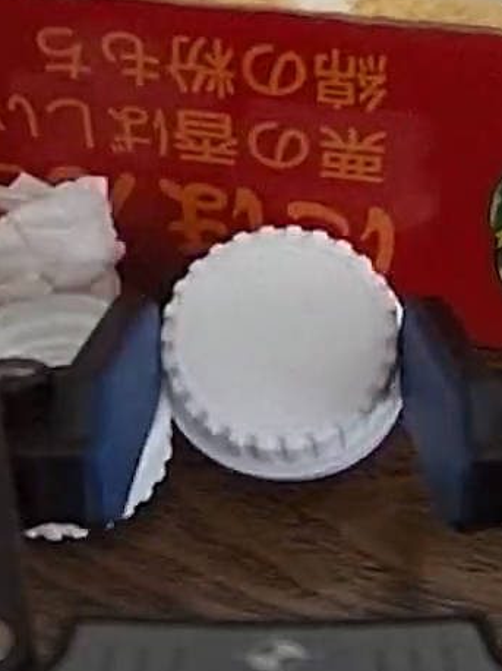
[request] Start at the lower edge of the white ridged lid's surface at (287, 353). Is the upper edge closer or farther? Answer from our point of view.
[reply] farther
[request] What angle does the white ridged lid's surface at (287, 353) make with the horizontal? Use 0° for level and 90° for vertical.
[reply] 21°
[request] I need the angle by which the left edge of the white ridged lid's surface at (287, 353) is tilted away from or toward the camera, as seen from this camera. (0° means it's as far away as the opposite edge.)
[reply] 2° away from the camera
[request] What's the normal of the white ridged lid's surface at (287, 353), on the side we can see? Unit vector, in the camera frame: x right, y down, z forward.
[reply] [-0.06, -0.42, -0.91]
